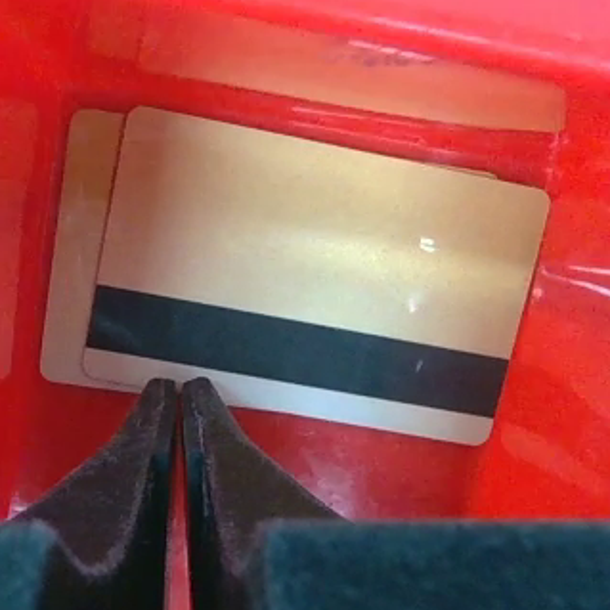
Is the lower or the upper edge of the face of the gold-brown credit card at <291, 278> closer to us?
upper
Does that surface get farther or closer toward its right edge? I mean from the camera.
farther
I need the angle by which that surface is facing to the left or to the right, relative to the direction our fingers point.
4° right
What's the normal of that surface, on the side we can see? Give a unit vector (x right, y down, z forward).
[0.20, 0.19, -0.96]
